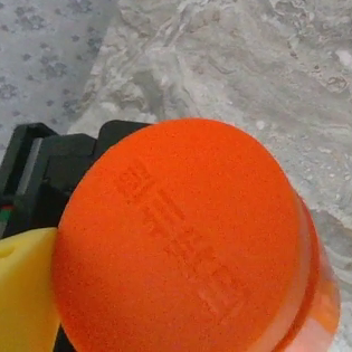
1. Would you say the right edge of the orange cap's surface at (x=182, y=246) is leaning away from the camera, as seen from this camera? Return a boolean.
false
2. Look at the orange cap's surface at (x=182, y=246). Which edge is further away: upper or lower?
upper
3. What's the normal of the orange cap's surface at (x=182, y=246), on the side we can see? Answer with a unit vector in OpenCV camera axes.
[-0.35, -0.34, -0.87]
